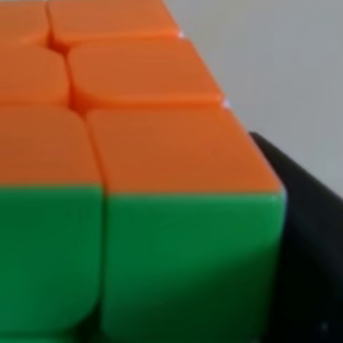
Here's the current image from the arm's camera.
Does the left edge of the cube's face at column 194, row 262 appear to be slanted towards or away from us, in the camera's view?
towards
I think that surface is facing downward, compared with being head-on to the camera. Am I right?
yep
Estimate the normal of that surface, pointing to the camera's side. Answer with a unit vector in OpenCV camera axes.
[0.18, 0.51, -0.84]
